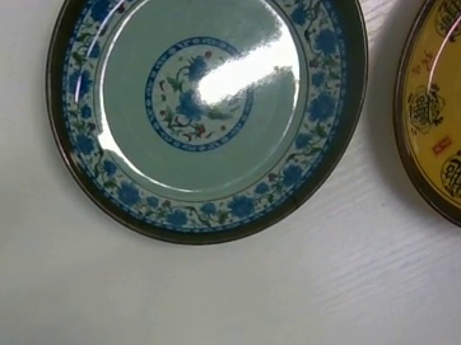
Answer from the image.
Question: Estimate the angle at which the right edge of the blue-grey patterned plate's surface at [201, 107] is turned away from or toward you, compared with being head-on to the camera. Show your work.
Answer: Normal (right, down, forward): [0.17, 0.07, -0.98]
Result: 7 degrees away

